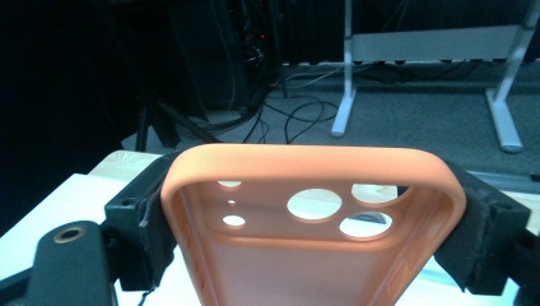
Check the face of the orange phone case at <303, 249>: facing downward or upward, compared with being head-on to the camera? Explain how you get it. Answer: Normal (right, down, forward): x=-0.07, y=0.56, z=-0.82
Result: Downward
